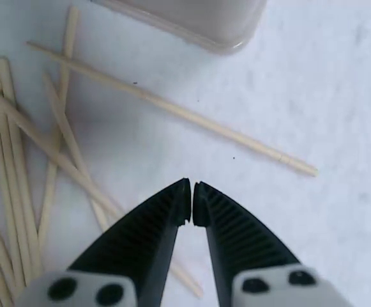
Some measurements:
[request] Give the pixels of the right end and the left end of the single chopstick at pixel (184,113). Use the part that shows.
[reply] (318,173) and (27,43)
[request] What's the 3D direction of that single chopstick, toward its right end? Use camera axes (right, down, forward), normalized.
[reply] [0.91, 0.41, -0.09]
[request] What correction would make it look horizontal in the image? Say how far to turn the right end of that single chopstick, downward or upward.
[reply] Turn it up by 24°
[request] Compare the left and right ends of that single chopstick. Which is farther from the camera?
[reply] Left
